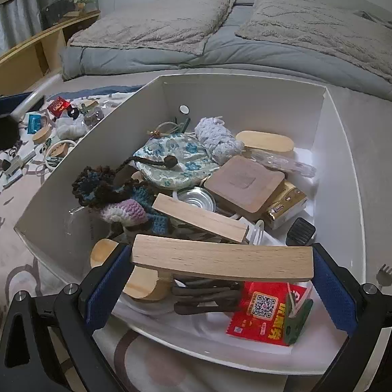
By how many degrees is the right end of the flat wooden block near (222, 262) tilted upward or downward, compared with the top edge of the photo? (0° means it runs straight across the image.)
Downward by 6 degrees.
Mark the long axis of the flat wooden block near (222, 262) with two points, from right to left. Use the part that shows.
(314, 267) and (132, 248)
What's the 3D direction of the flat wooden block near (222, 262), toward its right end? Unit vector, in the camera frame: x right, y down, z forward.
[0.97, 0.09, -0.22]
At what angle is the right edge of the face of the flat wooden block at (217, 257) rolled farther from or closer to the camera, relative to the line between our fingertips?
Closer to the camera by 3 degrees.
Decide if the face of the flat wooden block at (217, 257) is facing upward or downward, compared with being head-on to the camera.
Upward.
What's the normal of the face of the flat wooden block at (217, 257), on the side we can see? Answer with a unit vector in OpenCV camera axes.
[-0.16, -0.47, -0.87]
